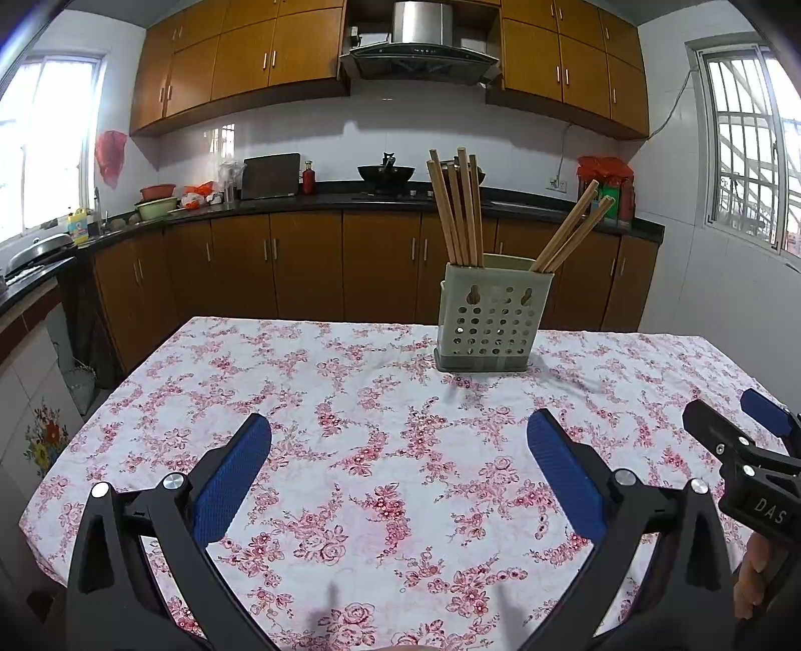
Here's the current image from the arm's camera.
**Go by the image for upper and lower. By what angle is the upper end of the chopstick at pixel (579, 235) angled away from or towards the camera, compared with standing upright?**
towards by 10 deg

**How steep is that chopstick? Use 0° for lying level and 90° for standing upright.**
59 deg

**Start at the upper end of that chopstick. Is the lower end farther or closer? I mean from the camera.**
farther

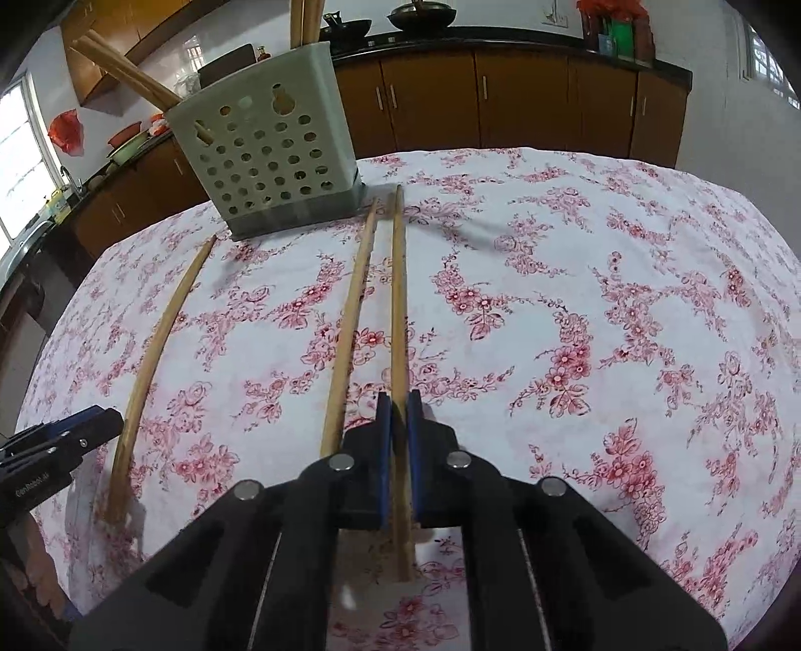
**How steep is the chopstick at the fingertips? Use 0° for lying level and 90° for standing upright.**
0 deg

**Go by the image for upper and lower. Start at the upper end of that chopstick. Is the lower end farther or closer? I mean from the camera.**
closer

